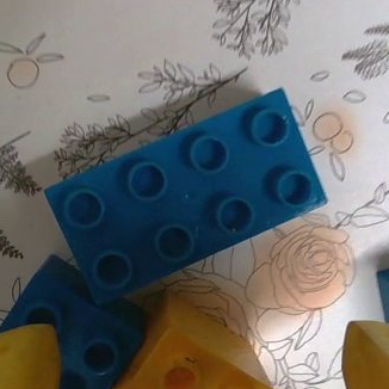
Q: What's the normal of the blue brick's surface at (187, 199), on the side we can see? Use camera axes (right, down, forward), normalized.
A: [0.09, 0.07, -0.99]
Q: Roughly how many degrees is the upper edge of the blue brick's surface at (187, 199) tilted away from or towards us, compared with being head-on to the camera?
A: towards by 5 deg
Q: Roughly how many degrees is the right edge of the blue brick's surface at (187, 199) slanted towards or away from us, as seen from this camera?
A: away by 4 deg
